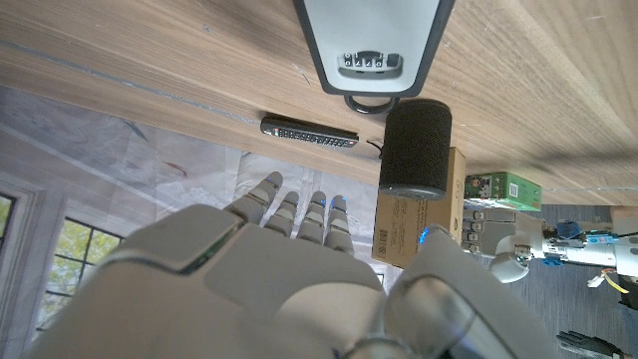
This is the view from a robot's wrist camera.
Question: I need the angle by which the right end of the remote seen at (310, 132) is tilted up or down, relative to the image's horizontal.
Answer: 12° down

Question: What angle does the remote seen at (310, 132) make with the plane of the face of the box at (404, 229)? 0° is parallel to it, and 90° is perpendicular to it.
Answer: 57°

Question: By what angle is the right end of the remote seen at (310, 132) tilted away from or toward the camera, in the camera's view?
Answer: 6° away from the camera

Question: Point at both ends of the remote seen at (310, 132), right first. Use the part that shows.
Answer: (357, 142) and (260, 122)

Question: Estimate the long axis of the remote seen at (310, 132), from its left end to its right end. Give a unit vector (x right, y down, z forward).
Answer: (0.97, 0.15, 0.16)

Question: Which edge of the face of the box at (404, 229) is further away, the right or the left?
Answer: the left edge

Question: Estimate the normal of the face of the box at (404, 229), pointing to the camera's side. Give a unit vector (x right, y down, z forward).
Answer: (-0.71, -0.22, -0.67)

